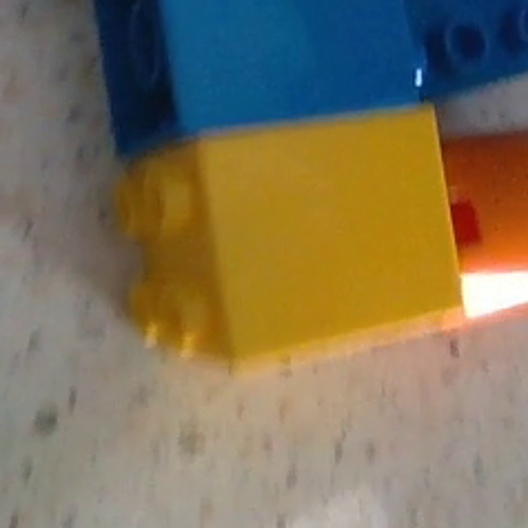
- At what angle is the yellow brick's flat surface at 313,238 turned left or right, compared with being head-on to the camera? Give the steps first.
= Normal (right, down, forward): x=0.42, y=0.01, z=-0.91
Result: Right by 28°
